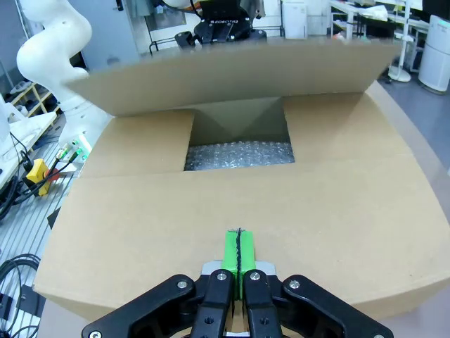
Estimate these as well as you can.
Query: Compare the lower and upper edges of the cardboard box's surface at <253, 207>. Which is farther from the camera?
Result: upper
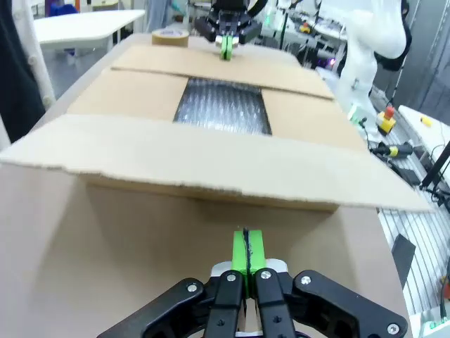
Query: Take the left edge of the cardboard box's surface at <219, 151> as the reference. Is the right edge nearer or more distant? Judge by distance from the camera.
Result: more distant
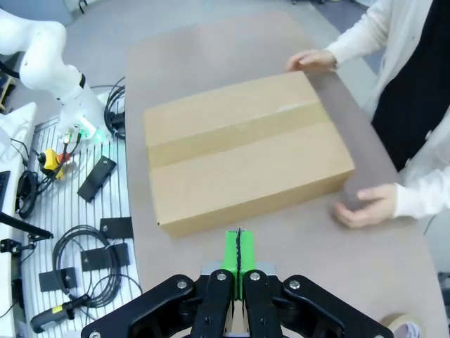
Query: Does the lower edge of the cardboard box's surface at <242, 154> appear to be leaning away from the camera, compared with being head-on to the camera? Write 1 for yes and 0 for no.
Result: 0
